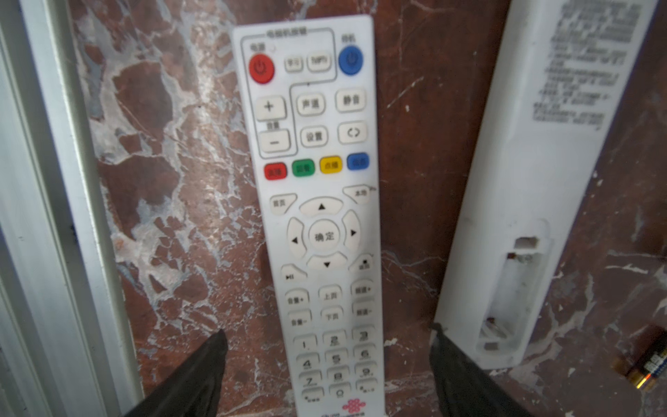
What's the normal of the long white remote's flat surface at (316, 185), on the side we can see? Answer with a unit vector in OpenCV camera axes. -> [0.12, 0.27, -0.96]
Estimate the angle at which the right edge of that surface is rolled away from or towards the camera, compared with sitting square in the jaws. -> away by 4 deg
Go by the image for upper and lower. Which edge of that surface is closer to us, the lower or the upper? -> upper
